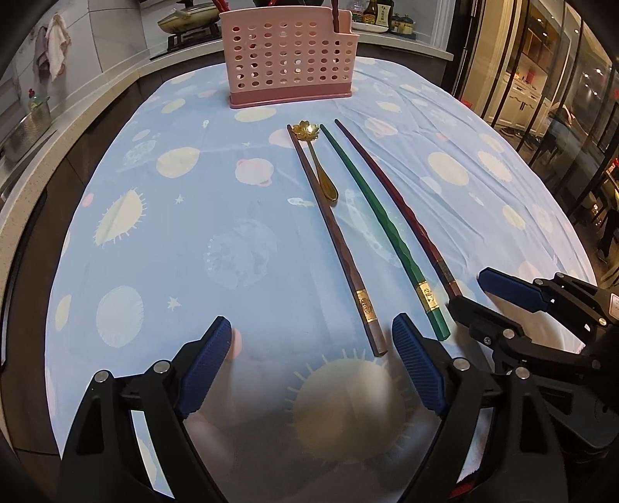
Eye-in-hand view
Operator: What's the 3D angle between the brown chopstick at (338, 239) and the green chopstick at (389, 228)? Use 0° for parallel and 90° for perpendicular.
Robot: 1 deg.
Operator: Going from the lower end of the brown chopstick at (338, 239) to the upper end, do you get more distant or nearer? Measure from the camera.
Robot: More distant.
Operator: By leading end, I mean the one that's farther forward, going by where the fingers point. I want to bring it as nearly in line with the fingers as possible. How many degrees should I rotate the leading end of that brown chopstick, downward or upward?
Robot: Turn it 43 deg downward.
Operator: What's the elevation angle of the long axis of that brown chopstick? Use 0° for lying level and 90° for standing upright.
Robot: 0 deg.
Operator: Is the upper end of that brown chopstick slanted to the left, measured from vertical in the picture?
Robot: Yes.
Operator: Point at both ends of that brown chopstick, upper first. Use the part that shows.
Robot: (287, 125) and (382, 355)
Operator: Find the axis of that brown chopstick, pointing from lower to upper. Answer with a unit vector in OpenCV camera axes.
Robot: x=-0.27, y=-0.82, z=0.51
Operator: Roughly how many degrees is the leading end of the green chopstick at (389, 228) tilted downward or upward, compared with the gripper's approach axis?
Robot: 42 deg upward.
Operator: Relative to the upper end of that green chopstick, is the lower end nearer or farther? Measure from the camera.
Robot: Nearer.
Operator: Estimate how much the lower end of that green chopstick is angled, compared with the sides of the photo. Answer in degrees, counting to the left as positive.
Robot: -30
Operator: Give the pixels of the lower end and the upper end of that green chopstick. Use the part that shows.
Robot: (445, 339) and (320, 124)
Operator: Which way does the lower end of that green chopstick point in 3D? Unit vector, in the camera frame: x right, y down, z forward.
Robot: x=0.29, y=0.81, z=-0.51
